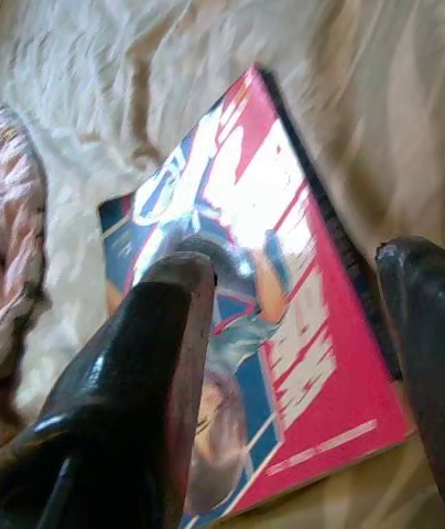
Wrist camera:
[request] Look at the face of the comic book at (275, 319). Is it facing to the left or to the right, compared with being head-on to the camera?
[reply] Left.
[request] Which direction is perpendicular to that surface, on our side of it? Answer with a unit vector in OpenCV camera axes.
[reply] x=-0.78, y=-0.17, z=-0.60
